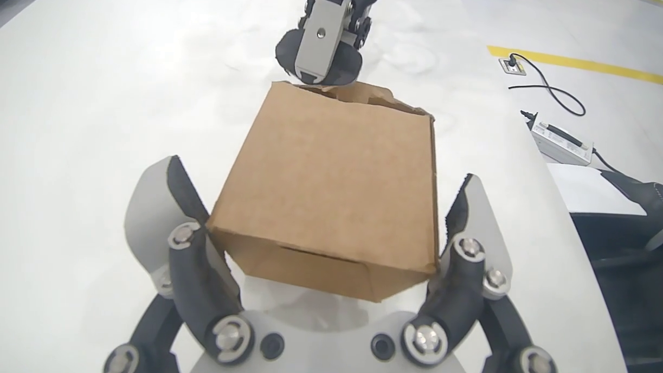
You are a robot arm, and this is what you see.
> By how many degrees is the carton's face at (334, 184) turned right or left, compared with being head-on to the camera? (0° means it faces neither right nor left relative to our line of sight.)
8 degrees right.
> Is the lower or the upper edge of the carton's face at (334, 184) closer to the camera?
The lower edge.
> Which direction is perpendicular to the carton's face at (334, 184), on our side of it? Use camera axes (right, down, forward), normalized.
x=0.11, y=-0.49, z=-0.87
